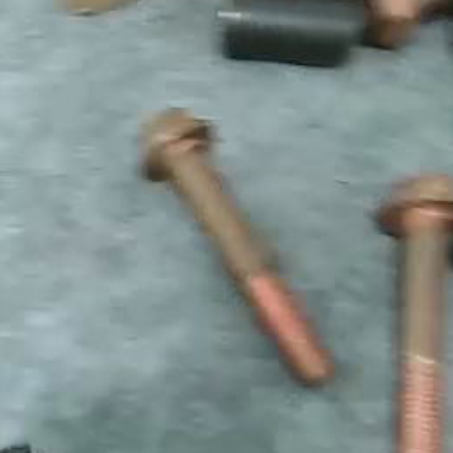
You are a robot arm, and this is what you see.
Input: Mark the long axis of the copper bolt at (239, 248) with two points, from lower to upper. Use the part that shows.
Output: (324, 381) and (155, 116)
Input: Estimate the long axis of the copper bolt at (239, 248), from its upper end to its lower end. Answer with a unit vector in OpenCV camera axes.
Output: (0.51, 0.80, -0.32)
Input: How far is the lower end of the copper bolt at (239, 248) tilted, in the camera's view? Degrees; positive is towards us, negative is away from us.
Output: 18
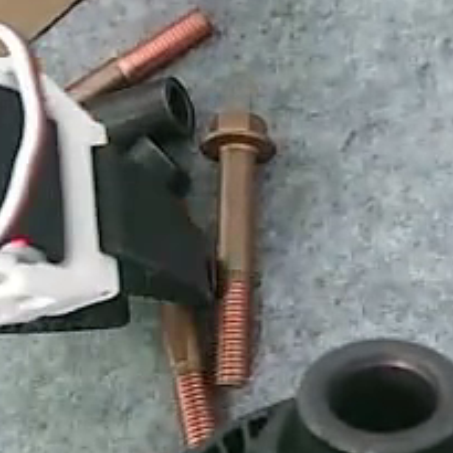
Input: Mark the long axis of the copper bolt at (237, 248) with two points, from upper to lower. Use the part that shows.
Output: (238, 111) and (236, 385)
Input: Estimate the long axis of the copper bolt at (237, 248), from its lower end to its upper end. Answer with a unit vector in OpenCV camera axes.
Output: (0.02, -0.94, 0.35)
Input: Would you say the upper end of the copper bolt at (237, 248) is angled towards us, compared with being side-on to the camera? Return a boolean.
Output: False
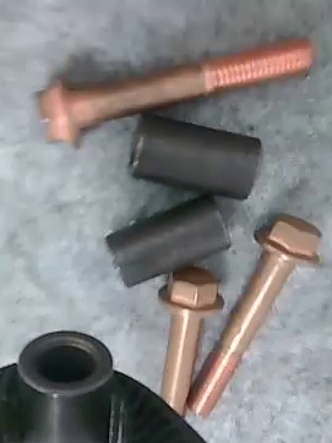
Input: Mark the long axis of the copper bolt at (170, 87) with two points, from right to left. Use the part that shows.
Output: (312, 53) and (41, 118)
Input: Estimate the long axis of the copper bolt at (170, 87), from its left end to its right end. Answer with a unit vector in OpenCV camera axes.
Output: (0.97, -0.22, 0.14)
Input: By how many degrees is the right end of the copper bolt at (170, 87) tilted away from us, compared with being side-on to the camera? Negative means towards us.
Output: 11
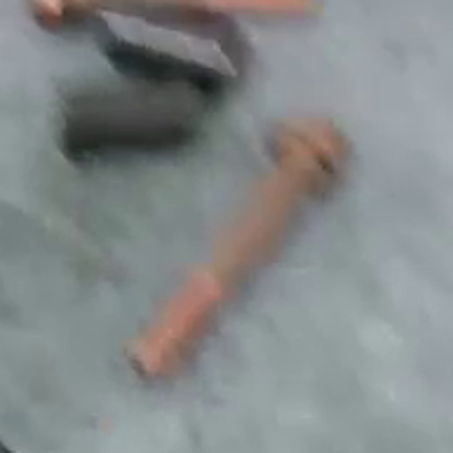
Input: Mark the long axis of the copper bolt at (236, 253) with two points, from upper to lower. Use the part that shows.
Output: (337, 125) and (142, 374)
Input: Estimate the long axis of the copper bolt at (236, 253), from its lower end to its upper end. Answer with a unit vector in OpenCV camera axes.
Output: (0.55, -0.74, 0.39)
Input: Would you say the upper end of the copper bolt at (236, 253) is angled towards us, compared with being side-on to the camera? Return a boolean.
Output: False
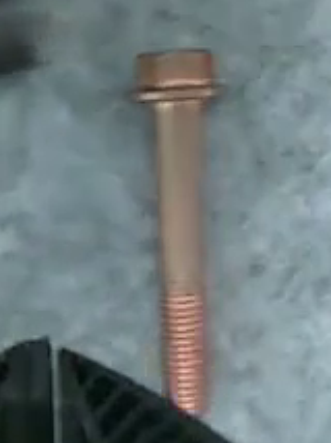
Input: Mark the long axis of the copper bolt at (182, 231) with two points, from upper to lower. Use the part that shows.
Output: (179, 50) and (185, 415)
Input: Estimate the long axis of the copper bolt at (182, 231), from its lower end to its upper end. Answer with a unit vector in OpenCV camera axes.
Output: (-0.02, -0.99, -0.17)
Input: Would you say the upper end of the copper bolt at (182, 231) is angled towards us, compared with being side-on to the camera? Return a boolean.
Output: True
